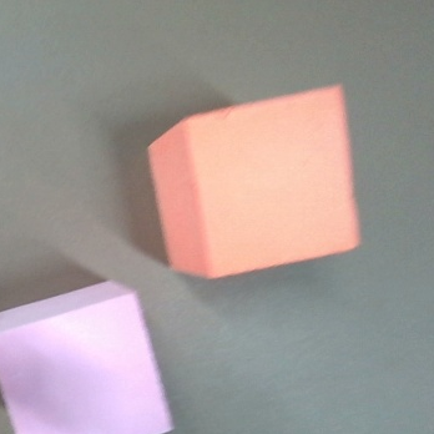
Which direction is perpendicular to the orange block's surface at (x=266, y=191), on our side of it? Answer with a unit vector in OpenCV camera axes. [0.33, -0.02, -0.94]
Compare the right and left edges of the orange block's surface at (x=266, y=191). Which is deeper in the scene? right
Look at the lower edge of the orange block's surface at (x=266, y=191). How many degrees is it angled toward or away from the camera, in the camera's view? toward by 4°
